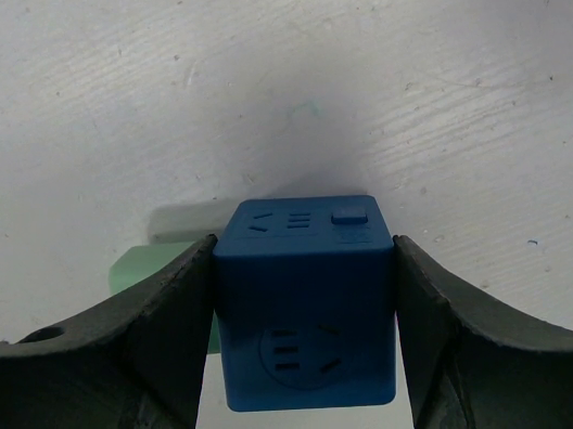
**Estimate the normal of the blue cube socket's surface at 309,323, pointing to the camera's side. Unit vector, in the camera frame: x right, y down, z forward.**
x=-0.07, y=0.29, z=-0.96

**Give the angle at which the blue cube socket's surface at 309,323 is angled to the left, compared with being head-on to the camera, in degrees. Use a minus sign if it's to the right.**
1

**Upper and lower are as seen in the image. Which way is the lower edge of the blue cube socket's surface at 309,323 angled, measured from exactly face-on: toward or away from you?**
away

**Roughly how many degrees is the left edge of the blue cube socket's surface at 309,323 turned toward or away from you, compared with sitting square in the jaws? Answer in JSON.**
{"direction": "toward", "degrees": 1}

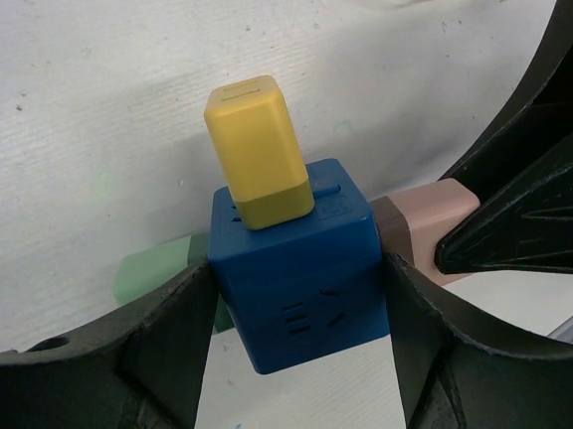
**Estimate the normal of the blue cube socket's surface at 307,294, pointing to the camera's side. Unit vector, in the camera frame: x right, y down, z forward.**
x=0.11, y=0.36, z=-0.93

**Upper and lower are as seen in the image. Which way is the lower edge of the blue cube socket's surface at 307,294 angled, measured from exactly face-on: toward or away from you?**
away

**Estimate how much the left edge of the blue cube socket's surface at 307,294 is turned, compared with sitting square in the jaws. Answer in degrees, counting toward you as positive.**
11

